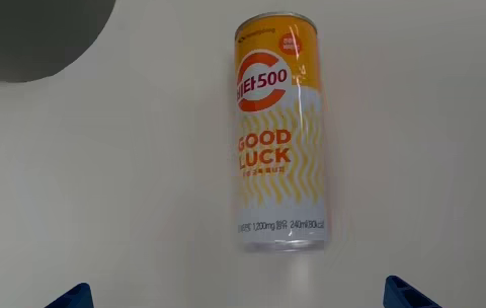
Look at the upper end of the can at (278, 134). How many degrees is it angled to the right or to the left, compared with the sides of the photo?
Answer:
Left by 1 degree
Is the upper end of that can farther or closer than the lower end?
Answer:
Farther
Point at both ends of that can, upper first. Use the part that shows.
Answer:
(276, 12) and (279, 249)
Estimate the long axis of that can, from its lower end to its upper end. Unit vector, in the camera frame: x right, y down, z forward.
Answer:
x=0.00, y=-0.96, z=0.27
